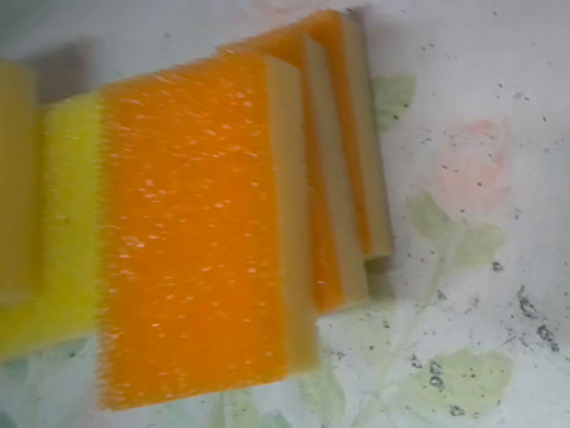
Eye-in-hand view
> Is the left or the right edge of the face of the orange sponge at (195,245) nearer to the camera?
The right edge
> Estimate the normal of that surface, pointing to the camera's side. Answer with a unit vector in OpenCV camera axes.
[-0.71, -0.12, -0.69]
